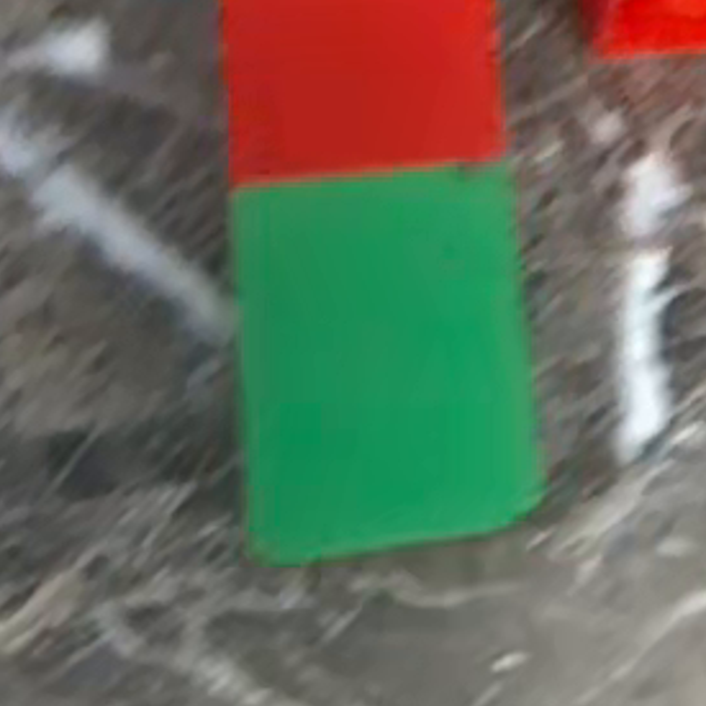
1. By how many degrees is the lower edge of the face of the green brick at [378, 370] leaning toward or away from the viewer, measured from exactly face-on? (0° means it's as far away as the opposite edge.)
toward by 9°
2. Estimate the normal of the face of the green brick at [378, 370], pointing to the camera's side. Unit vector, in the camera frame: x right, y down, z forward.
(-0.01, -0.16, -0.99)
